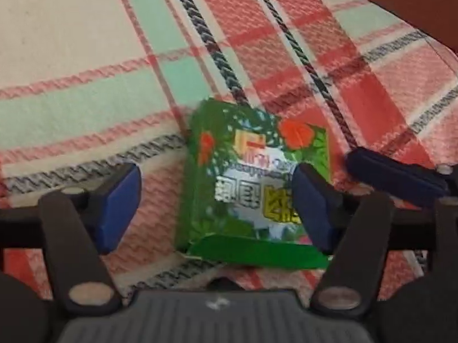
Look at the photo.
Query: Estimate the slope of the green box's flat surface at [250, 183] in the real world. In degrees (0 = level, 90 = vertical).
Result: 6°
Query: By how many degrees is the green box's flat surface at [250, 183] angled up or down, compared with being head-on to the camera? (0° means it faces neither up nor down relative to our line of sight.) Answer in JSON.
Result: {"direction": "up", "degrees": 17}
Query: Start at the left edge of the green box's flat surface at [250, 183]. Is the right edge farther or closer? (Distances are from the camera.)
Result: farther
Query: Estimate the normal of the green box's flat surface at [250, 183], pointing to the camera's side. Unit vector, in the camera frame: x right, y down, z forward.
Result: x=0.27, y=-0.31, z=-0.91
